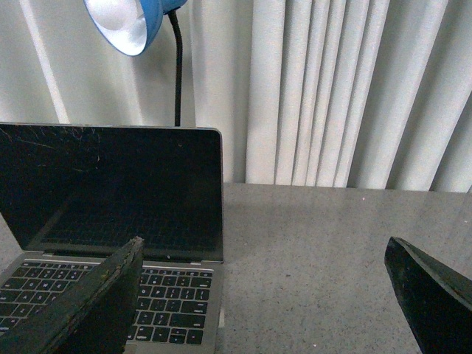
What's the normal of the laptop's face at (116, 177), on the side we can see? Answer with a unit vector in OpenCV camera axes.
x=-0.05, y=0.58, z=-0.82

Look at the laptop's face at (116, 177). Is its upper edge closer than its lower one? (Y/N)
Y

